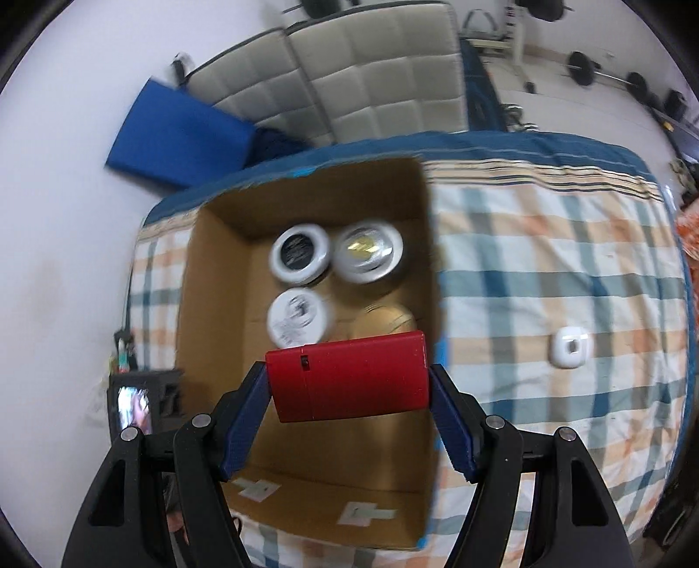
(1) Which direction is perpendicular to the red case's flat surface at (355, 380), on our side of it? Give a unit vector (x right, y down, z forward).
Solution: (-0.07, -0.09, -0.99)
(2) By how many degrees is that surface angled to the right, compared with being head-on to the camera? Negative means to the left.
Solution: -3
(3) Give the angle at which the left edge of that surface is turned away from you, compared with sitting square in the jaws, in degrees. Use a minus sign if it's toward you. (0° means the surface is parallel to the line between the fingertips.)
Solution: 5
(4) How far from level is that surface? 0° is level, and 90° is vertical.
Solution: 15°
